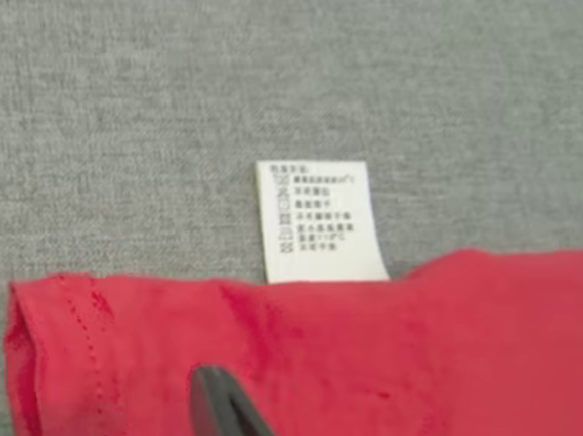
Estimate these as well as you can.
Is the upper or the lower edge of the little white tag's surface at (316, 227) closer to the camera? Lower.
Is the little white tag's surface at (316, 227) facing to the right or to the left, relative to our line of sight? Right.
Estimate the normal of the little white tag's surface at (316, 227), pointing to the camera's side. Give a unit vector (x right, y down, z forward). x=0.45, y=-0.40, z=-0.80
